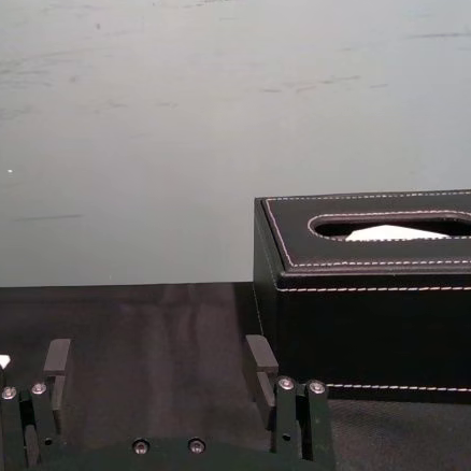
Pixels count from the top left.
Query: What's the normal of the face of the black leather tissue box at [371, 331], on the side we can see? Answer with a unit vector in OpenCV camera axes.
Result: [0.11, 0.45, -0.89]
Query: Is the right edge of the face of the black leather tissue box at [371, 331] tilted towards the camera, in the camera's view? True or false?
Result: False.
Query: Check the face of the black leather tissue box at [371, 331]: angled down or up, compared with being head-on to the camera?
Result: Down.
